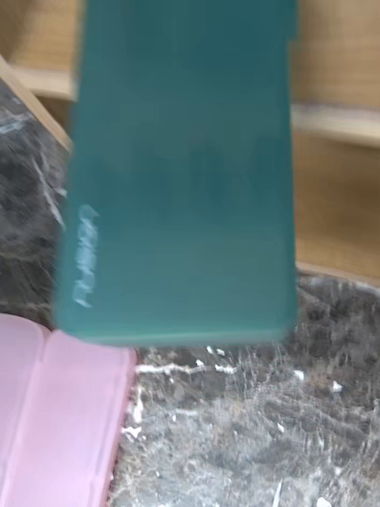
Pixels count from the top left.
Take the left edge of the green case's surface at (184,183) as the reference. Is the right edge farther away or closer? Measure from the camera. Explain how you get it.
Normal (right, down, forward): [-0.26, -0.37, -0.90]
Result: closer
